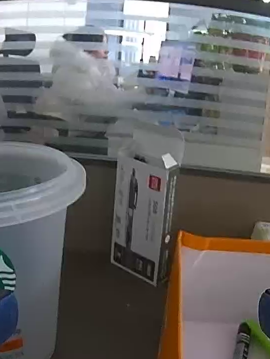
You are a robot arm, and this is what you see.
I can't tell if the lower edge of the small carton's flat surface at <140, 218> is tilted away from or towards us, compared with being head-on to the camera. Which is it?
Away from us.

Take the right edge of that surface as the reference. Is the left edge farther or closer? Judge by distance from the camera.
Farther.

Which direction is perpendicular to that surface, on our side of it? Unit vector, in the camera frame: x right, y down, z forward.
(-0.66, 0.21, -0.72)

